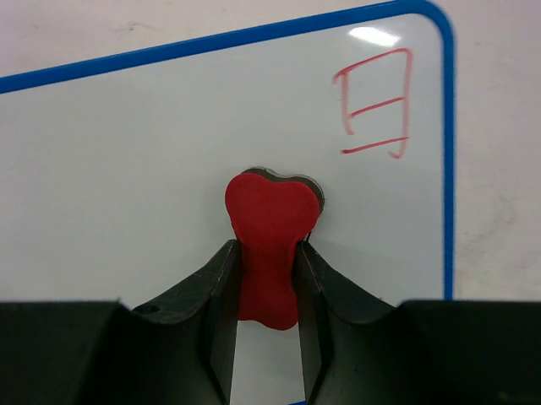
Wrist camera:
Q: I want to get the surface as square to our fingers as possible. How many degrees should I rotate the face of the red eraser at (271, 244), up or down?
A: Turn it 39° down.
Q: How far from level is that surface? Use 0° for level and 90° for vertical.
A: 29°.
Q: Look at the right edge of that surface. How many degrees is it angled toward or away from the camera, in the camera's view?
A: 8° toward the camera.
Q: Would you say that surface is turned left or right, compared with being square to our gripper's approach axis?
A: Left.
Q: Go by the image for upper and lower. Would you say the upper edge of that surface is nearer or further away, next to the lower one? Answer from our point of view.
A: Nearer.
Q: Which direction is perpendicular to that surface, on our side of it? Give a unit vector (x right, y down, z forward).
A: x=-0.14, y=0.19, z=-0.97
